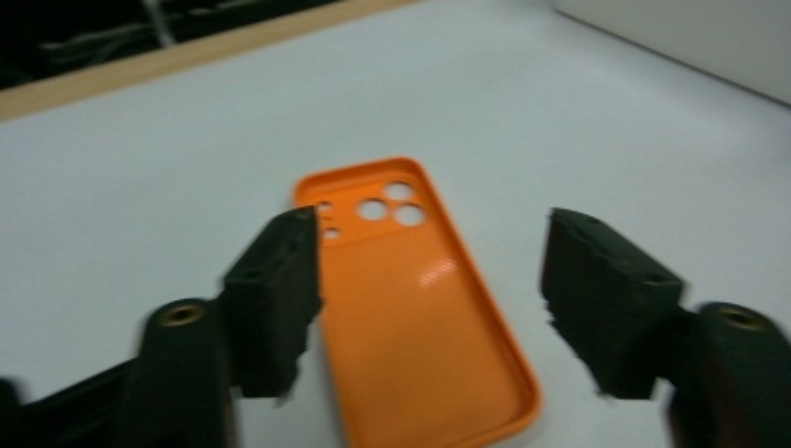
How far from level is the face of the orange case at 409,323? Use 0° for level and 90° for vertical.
1 degree

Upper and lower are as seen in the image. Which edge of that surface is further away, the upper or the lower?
the upper edge

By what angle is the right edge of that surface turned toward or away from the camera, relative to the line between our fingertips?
1 degree away from the camera

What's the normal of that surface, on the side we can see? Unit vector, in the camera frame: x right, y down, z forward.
(0.02, -0.65, -0.76)

